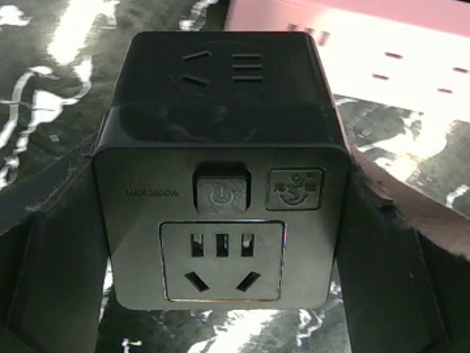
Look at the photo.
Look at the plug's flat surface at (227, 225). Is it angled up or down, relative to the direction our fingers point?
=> Up
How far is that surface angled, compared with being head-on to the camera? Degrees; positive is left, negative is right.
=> 2
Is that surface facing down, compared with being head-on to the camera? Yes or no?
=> Yes
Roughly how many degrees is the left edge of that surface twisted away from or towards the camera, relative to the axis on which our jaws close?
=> Away from the camera by 1°
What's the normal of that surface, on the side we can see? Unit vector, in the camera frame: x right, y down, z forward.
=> (-0.01, 0.60, -0.80)
